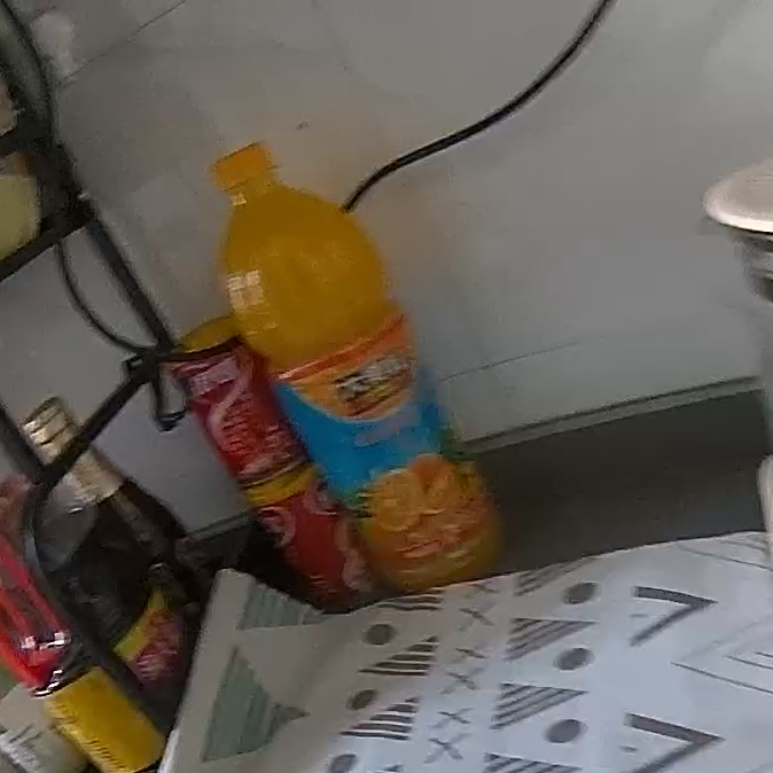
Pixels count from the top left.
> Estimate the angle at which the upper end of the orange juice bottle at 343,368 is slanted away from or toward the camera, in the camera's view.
toward the camera by 14°
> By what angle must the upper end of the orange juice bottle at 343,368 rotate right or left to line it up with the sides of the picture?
turn it right by 29°
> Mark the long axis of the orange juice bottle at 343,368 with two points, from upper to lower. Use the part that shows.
226,155 and 462,585
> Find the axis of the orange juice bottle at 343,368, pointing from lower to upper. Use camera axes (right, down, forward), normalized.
(-0.45, -0.86, -0.26)
